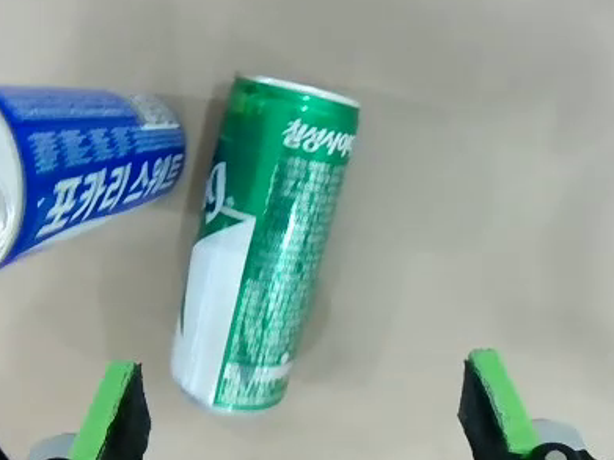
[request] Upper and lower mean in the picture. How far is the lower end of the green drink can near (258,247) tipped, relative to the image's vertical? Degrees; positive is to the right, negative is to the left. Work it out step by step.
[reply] Ends: lower (224,411); upper (294,82)
Result: -12
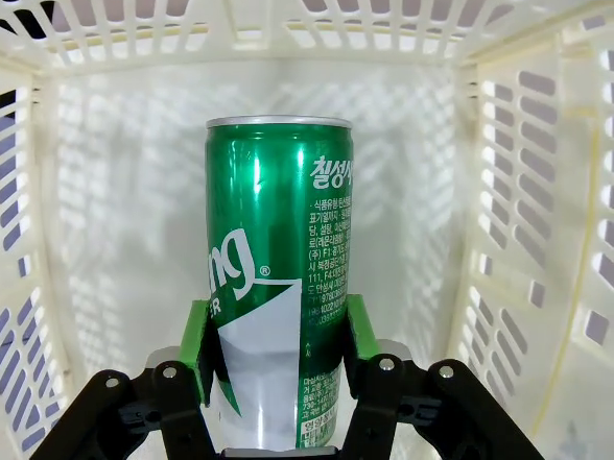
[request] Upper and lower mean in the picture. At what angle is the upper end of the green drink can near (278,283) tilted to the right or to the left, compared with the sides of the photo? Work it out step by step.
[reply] Ends: upper (274,115); lower (282,450)
Result: 1 degree left
